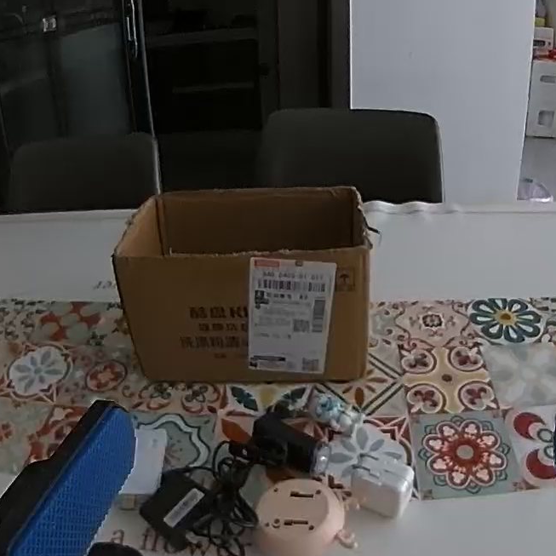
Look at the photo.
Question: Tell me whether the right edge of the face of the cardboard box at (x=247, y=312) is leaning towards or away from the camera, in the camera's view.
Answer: towards

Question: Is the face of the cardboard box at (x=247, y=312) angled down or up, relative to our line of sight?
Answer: down

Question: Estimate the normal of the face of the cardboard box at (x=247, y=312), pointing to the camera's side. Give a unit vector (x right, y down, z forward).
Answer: (-0.09, 0.52, -0.85)

